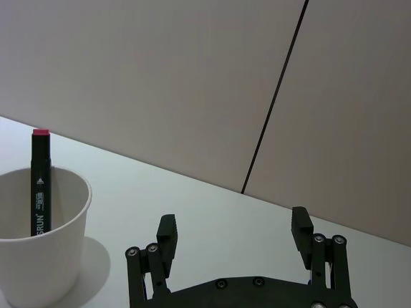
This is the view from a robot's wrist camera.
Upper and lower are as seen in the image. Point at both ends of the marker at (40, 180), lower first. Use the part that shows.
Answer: (39, 234) and (41, 129)
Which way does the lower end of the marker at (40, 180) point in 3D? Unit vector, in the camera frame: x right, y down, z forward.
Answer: x=-0.03, y=1.00, z=0.09
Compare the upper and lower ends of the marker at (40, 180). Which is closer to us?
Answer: Upper
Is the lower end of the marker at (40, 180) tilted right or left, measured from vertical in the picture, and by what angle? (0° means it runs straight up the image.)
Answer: Left by 1 deg
